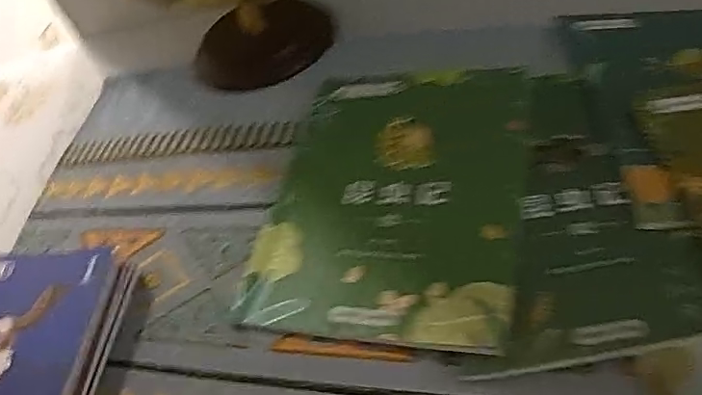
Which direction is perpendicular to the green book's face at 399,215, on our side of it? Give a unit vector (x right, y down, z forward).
(-0.29, -0.64, -0.71)
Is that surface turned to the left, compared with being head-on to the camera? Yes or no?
Yes.
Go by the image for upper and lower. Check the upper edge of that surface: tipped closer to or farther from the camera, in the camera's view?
Farther.
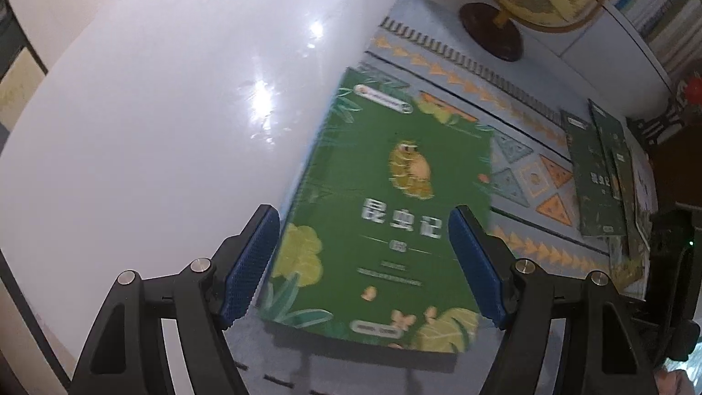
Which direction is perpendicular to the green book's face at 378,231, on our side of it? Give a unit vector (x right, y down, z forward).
(0.22, -0.25, -0.94)
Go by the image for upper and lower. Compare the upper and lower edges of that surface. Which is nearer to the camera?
Lower.
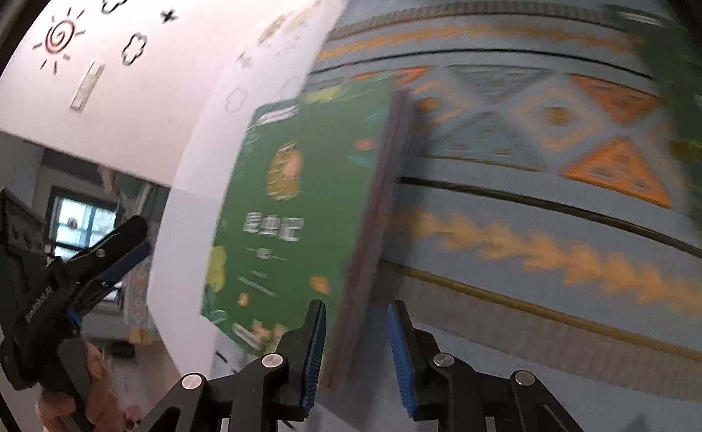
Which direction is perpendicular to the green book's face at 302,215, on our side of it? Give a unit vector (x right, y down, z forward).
(-0.53, -0.25, -0.81)
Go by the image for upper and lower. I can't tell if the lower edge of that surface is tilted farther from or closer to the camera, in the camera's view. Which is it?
Closer.
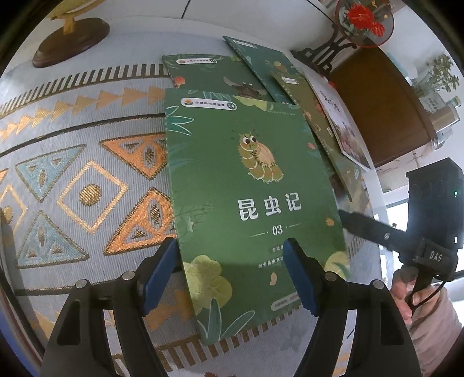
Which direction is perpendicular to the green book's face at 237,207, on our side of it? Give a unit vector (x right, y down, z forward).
(0.35, -0.28, -0.90)
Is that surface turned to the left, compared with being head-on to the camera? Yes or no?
No.
